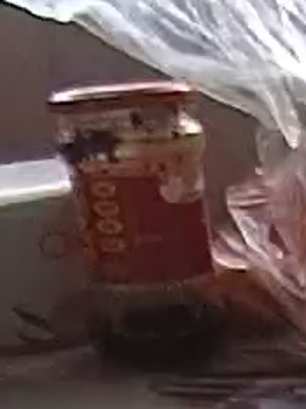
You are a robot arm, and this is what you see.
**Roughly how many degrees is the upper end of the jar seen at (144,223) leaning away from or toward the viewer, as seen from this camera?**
Toward by 9 deg

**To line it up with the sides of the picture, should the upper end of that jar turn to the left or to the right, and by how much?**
Turn it right by 8 deg

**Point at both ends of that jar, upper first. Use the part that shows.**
(121,83) and (163,364)

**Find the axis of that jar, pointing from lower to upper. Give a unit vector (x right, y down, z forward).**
[-0.11, -0.98, -0.14]

